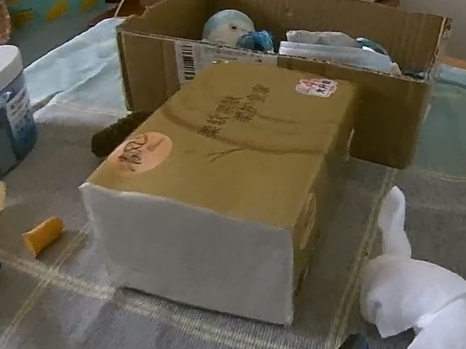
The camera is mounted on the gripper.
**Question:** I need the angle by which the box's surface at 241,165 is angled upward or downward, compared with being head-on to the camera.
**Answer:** Upward by 54 deg

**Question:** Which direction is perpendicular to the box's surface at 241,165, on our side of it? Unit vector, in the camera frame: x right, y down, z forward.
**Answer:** (-0.05, -0.79, -0.60)

